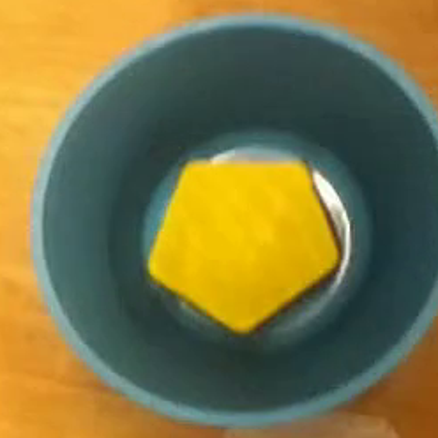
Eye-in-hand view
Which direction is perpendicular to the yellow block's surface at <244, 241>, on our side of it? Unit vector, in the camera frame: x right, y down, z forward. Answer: [0.13, -0.02, -0.99]
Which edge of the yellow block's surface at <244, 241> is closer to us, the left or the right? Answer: left
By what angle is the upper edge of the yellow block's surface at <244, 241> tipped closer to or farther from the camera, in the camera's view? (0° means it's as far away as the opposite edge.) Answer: 0°
